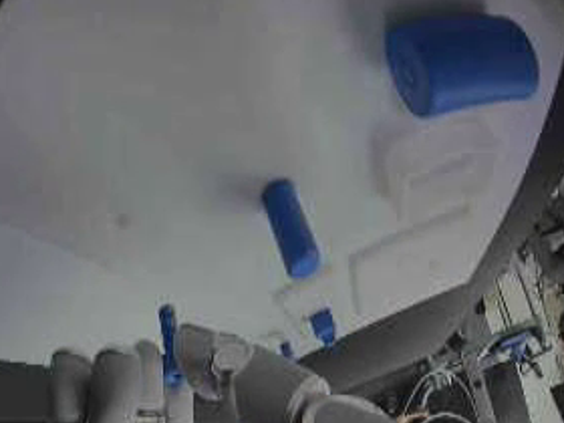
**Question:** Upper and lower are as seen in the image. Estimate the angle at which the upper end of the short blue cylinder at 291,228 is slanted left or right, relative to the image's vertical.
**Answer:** 22° left

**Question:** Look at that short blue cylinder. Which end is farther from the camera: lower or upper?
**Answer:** Upper

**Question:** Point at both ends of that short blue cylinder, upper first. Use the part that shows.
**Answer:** 271,181 and 309,275

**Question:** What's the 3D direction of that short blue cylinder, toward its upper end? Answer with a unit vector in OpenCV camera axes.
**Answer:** (-0.34, -0.69, 0.64)

